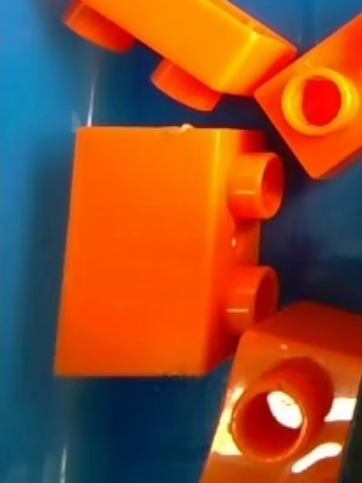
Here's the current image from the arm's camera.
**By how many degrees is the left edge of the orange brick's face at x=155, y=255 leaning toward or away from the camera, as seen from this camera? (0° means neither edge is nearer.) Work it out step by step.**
Normal (right, down, forward): x=-0.45, y=0.13, z=-0.88
Result: 29 deg away from the camera

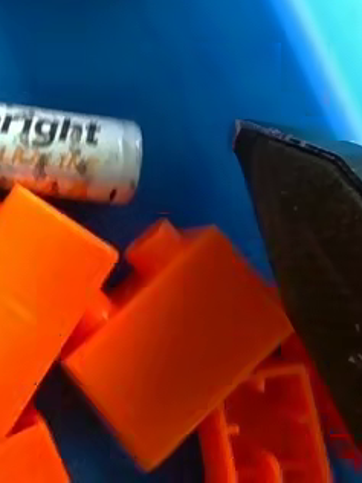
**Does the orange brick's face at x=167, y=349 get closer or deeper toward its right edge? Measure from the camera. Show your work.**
Normal (right, down, forward): x=0.31, y=-0.05, z=-0.95
Result: Deeper

